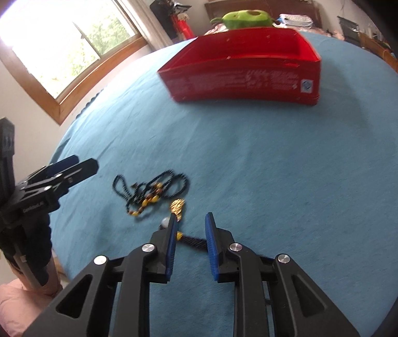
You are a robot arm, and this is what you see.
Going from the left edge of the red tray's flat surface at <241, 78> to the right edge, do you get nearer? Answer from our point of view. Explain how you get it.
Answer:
Normal (right, down, forward): [-0.35, 0.84, -0.42]
Result: Yep.
